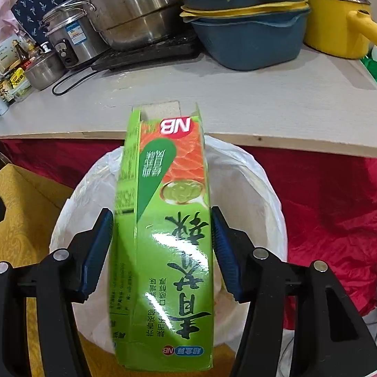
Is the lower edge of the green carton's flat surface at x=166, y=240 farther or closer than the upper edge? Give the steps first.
Normal (right, down, forward): (-0.12, -0.39, -0.91)
Result: closer
